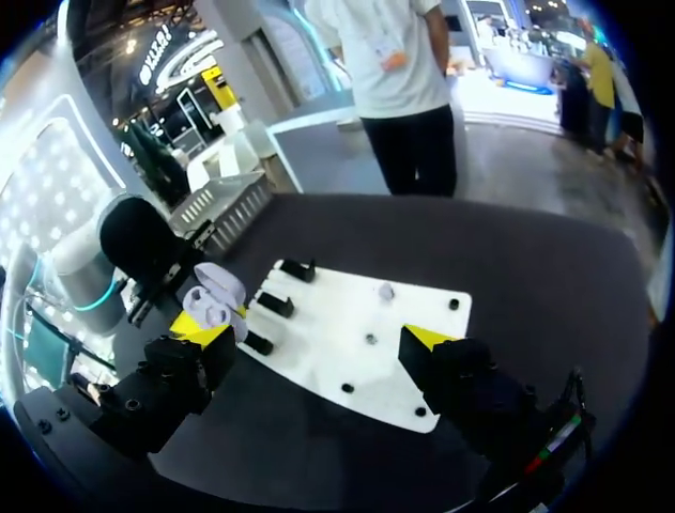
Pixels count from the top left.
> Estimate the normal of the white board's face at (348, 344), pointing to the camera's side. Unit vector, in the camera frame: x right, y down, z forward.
(-0.34, -0.61, -0.72)
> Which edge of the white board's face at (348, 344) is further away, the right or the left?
Left
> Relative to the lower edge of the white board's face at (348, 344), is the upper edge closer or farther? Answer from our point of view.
Farther
